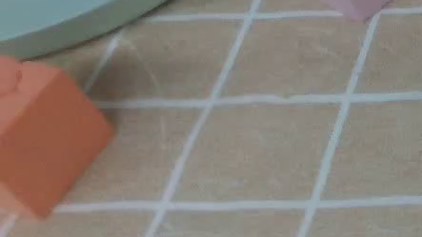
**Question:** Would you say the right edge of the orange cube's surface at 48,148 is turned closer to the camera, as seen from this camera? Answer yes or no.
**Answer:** No

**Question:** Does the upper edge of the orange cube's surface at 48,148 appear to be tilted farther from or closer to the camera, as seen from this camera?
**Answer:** Closer to the camera

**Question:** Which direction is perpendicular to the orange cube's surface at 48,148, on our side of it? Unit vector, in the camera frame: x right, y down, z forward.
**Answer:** [0.73, 0.24, -0.64]

